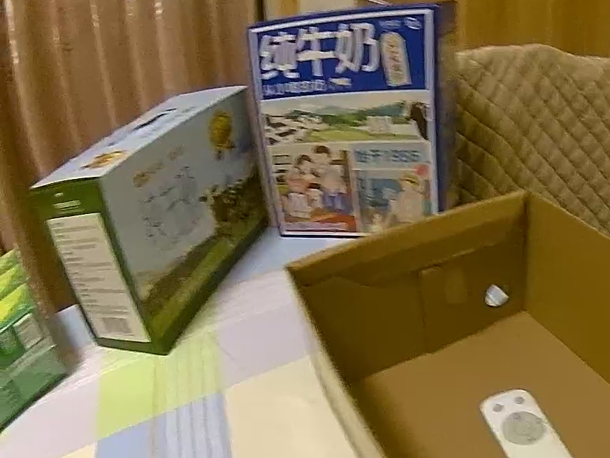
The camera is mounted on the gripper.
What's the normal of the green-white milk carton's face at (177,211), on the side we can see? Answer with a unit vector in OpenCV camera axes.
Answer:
[0.89, 0.02, -0.45]
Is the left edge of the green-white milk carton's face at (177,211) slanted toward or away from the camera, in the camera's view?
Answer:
toward the camera
